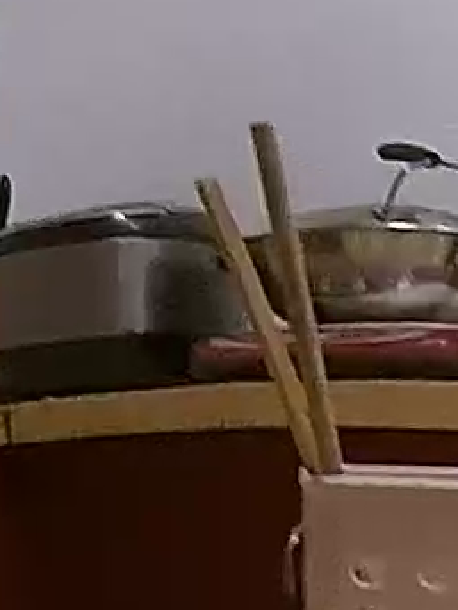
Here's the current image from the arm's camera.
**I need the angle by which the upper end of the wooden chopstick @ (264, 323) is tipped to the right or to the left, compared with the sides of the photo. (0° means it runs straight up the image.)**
21 deg to the left

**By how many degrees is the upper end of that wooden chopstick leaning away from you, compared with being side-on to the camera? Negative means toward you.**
2

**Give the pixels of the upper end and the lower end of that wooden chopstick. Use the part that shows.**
(205, 176) and (320, 473)

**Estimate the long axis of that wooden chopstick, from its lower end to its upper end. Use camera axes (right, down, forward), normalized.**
[-0.35, -0.93, 0.07]

